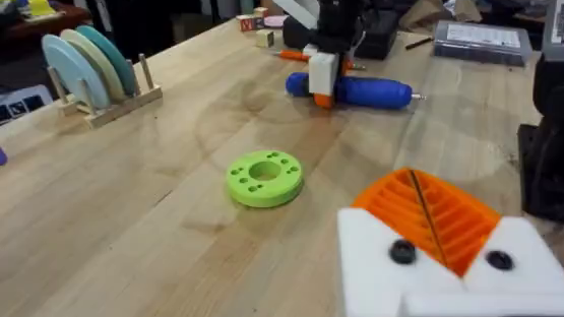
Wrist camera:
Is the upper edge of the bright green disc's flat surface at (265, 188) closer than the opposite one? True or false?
false
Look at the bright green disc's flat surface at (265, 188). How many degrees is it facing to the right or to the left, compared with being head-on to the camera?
to the left by 6 deg
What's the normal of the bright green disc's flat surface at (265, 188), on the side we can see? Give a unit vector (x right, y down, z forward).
x=-0.04, y=-0.80, z=-0.60
